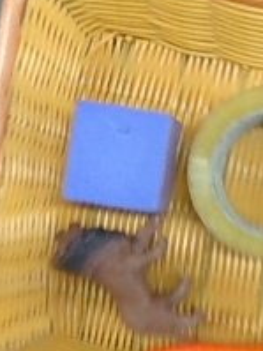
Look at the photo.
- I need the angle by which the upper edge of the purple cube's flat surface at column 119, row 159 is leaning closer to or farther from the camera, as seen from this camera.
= farther from the camera by 5°
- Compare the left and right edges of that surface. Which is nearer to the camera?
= the right edge
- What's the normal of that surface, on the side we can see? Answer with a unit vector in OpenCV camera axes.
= x=-0.15, y=-0.07, z=-0.99
